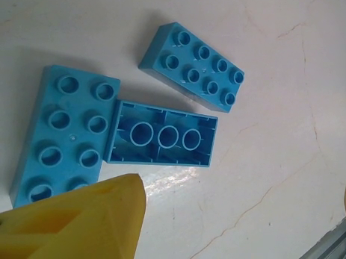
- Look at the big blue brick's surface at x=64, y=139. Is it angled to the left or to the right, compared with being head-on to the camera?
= Right
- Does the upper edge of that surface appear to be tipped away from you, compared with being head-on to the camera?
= Nope
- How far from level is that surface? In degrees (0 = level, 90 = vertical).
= 3°
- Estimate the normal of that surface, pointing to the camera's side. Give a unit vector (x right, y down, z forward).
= [0.45, 0.14, -0.88]
